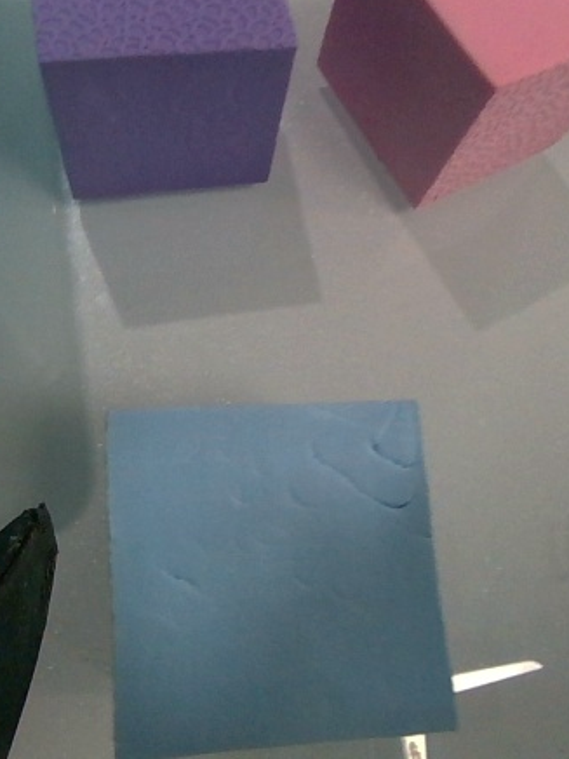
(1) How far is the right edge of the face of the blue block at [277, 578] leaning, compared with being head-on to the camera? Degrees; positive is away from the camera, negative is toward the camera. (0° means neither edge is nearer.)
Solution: 8
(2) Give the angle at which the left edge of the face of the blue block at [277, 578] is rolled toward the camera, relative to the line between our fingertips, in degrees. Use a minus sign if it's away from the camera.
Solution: 5
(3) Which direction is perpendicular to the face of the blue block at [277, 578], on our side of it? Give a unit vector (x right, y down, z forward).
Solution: [0.15, -0.31, -0.94]
